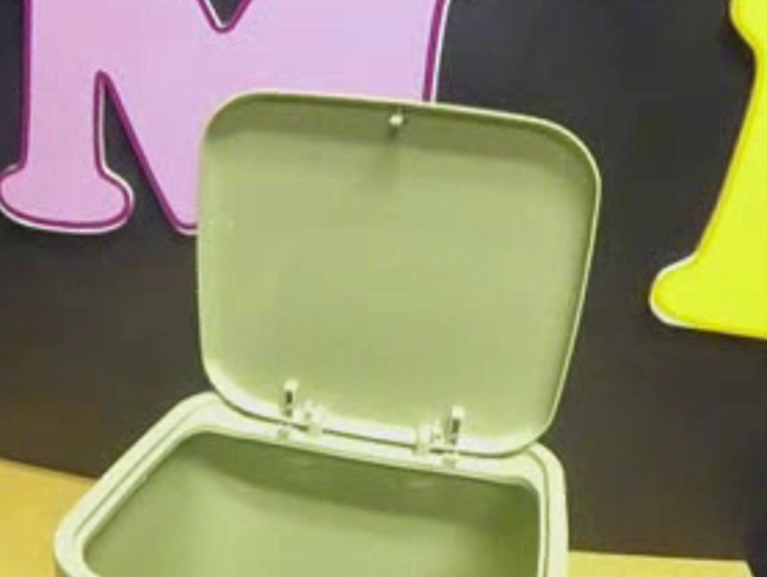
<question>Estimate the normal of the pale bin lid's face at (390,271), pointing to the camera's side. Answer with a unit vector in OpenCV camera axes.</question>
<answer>[-0.22, 0.38, -0.90]</answer>
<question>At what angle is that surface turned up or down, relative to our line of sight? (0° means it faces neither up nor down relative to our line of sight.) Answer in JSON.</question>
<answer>{"direction": "down", "degrees": 22}</answer>
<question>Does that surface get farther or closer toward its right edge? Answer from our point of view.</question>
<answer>Closer.</answer>
